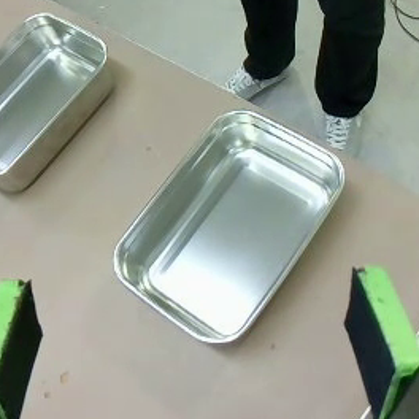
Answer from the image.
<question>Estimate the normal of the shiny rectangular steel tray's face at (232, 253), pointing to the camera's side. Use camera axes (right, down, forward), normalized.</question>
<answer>(-0.15, -0.38, -0.91)</answer>
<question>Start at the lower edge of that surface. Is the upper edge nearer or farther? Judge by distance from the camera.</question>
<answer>farther</answer>
